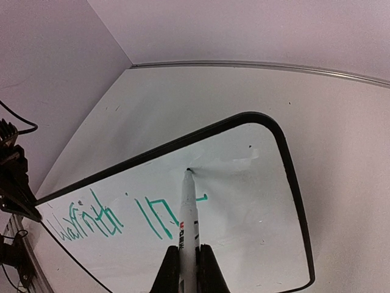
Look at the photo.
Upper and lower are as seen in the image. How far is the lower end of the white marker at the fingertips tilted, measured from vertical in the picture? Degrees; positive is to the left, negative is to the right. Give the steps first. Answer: Ends: lower (188, 292); upper (189, 168)
Result: 0
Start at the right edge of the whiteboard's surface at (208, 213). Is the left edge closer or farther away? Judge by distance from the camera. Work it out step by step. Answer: Normal (right, down, forward): [-0.18, 0.39, -0.90]
Result: farther away
